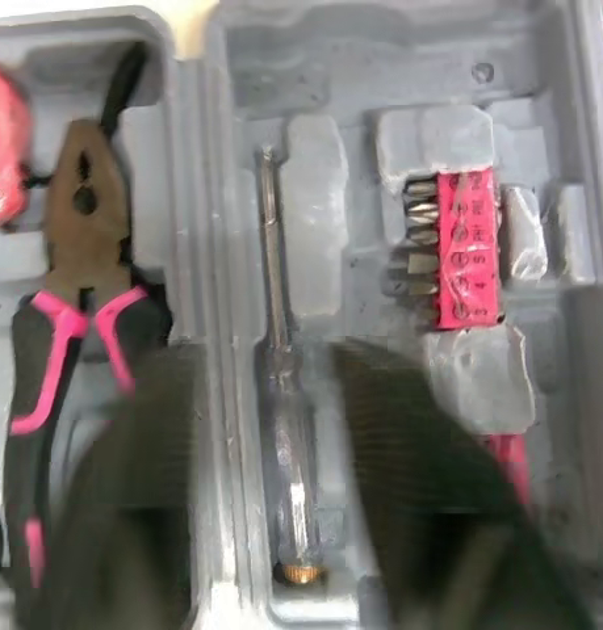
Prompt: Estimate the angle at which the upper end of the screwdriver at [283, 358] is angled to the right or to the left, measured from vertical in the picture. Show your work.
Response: Ends: upper [262, 147]; lower [306, 583]
Result: 6° left.

